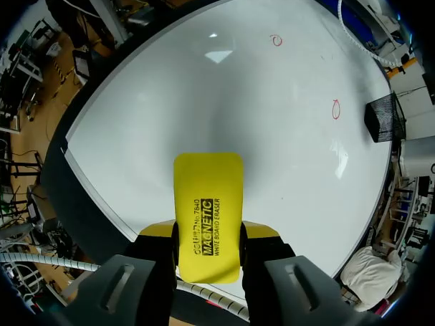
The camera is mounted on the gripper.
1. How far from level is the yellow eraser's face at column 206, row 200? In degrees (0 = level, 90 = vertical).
9°.
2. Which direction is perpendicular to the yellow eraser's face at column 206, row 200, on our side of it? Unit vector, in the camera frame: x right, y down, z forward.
(0.02, -0.16, -0.99)
